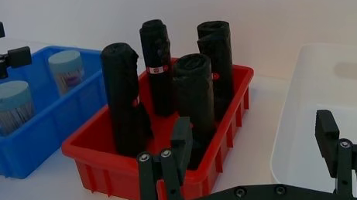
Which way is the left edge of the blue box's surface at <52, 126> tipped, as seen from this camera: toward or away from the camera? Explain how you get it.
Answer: Normal (right, down, forward): x=0.91, y=0.23, z=-0.36
Result: Toward the camera.
